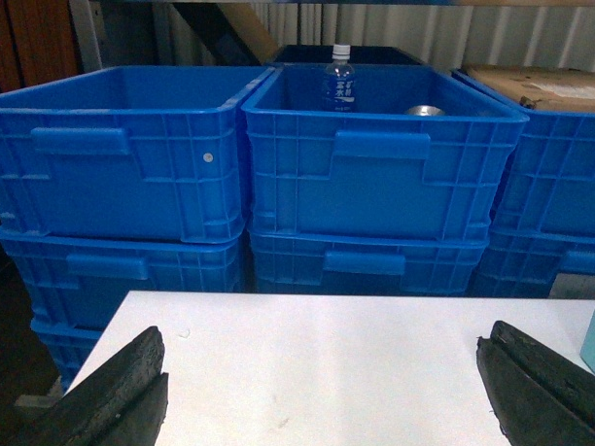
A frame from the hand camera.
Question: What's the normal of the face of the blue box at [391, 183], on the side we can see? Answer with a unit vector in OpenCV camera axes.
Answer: x=-0.05, y=0.50, z=-0.86

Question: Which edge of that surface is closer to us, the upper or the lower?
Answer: upper

